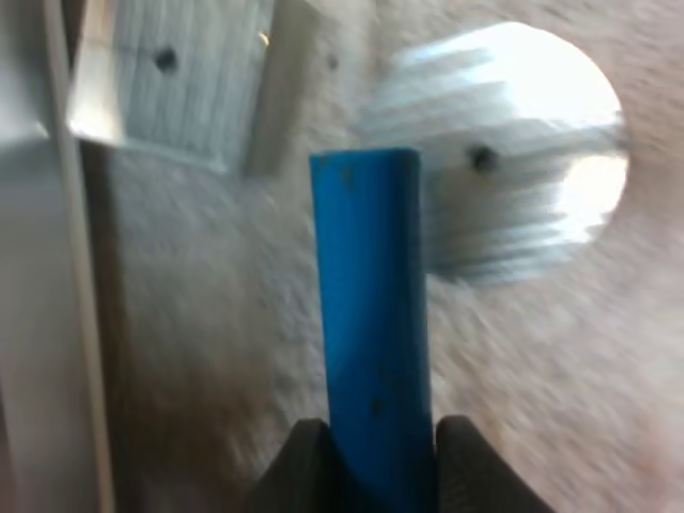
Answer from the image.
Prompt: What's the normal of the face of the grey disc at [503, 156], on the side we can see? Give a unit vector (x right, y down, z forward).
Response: (-0.25, 0.22, -0.94)

